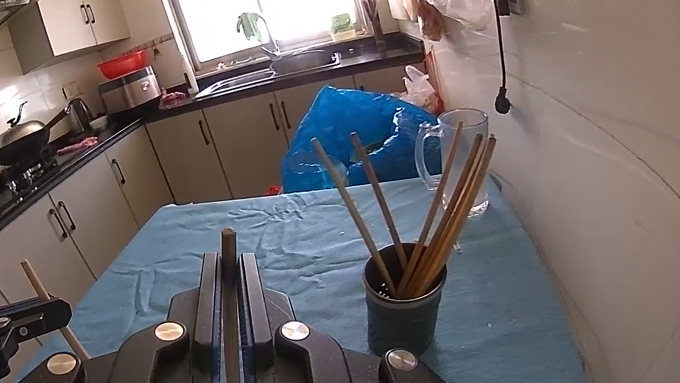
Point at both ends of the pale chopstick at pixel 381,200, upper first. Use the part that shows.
352,132 and 406,270

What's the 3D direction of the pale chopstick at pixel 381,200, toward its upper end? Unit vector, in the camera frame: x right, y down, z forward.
[-0.39, -0.92, -0.01]

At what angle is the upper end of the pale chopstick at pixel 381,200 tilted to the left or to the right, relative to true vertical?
19° to the left

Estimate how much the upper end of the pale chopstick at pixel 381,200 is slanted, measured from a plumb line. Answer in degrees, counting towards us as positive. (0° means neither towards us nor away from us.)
-27

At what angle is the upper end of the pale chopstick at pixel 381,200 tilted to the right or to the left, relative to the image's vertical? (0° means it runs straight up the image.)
21° to the left

